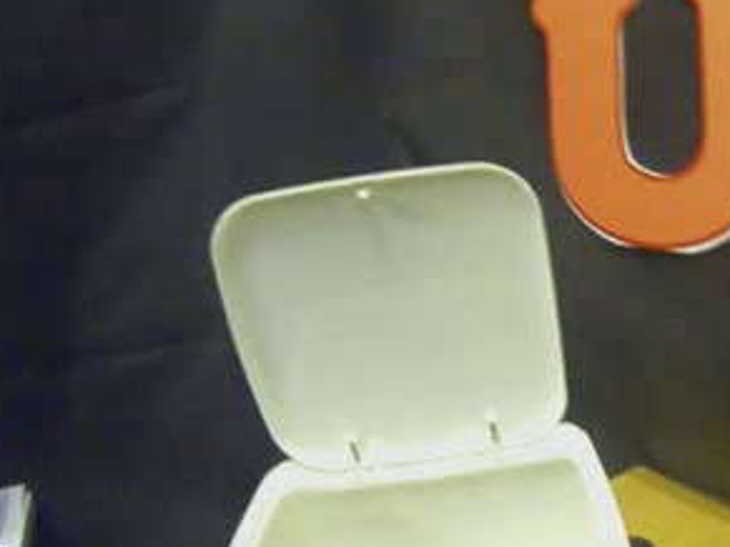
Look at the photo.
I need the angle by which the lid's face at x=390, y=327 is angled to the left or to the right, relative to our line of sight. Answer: left by 3 deg
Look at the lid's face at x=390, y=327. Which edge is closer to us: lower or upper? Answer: upper
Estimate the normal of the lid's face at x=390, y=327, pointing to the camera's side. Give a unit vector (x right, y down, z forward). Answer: [-0.08, 0.32, -0.94]
